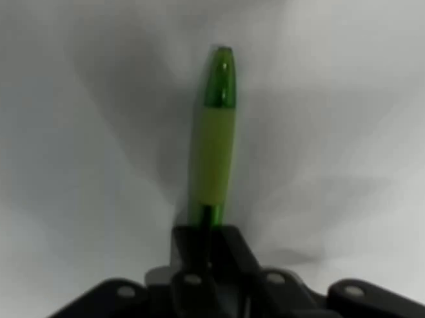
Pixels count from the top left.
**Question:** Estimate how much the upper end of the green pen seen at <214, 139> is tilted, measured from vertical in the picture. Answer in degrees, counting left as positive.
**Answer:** -7

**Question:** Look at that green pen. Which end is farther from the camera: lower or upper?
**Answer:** Lower

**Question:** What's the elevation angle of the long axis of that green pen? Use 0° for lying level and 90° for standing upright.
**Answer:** 2°

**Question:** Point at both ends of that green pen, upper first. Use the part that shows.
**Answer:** <225, 46> and <204, 226>

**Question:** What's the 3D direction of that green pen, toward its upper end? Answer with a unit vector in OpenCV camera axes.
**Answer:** [0.10, -0.95, -0.29]

